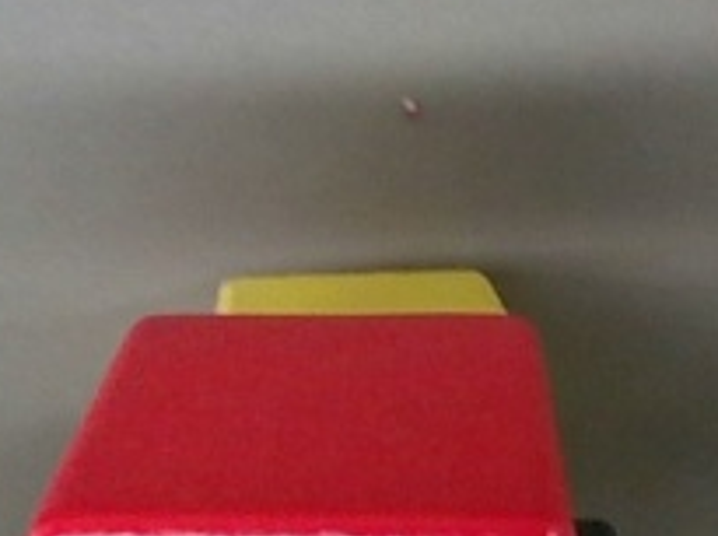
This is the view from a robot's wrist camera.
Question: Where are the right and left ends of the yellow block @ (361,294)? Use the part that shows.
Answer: (502,291) and (218,296)

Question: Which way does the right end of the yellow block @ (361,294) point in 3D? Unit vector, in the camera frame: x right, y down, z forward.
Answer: [1.00, -0.01, 0.00]

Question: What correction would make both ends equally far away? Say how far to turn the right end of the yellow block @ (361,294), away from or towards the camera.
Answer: 0°

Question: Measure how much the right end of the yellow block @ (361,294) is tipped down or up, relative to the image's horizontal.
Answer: 1° up

